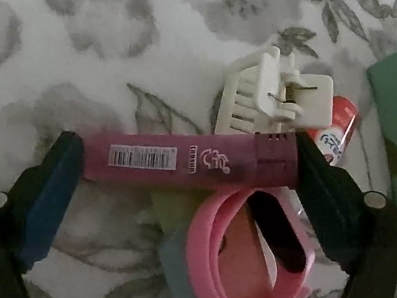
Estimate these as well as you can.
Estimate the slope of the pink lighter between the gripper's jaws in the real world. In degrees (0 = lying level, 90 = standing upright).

28°

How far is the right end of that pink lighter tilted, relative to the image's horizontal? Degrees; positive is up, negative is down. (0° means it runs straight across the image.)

-1

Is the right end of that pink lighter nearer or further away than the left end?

nearer

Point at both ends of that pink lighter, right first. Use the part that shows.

(x=297, y=159) and (x=81, y=156)

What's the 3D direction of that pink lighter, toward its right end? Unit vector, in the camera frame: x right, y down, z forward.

x=0.99, y=0.00, z=-0.15

